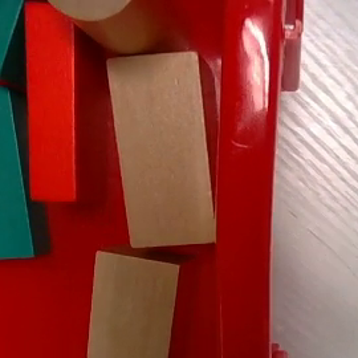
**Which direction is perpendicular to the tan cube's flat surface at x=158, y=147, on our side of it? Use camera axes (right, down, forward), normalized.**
(-0.16, 0.01, -0.99)

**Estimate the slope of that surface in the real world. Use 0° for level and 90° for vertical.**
2°

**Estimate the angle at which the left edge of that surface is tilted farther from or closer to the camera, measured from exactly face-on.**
11° farther from the camera

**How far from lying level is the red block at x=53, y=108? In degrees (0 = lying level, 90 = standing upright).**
0°

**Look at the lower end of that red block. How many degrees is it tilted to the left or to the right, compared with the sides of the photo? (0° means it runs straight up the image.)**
2° to the right

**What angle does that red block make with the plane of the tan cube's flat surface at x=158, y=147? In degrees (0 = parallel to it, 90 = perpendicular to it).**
2°

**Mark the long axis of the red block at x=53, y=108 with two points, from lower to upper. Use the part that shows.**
x=56, y=201 and x=50, y=3

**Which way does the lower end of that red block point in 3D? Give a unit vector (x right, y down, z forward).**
(-0.05, 1.00, -0.01)

